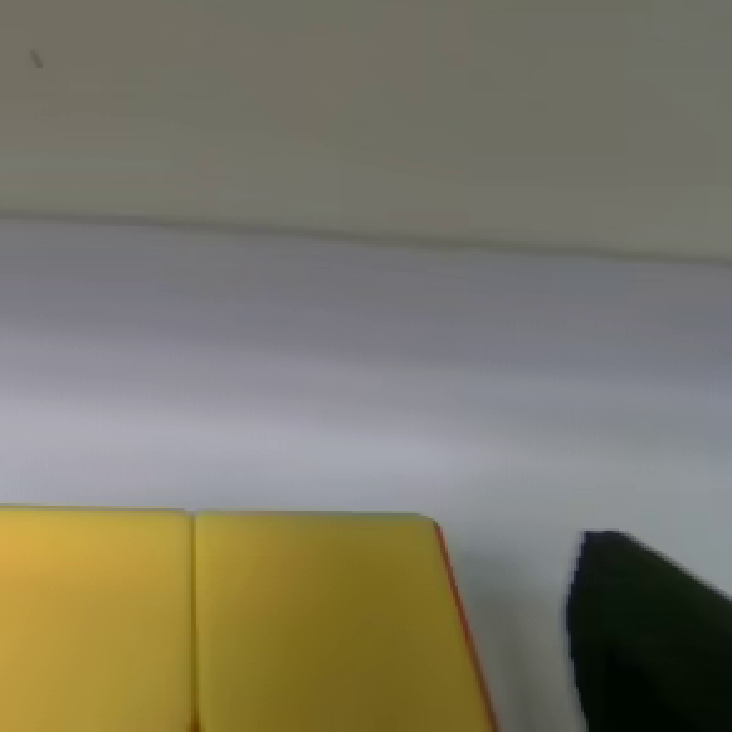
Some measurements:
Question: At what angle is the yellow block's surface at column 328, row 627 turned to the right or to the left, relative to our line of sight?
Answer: 12 degrees to the right.

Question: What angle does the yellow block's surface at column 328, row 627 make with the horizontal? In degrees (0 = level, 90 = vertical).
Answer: 2 degrees.

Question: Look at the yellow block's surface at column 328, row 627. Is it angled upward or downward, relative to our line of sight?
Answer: Upward.

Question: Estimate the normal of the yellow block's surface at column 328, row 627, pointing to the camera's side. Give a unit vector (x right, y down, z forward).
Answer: x=0.20, y=-0.73, z=-0.66

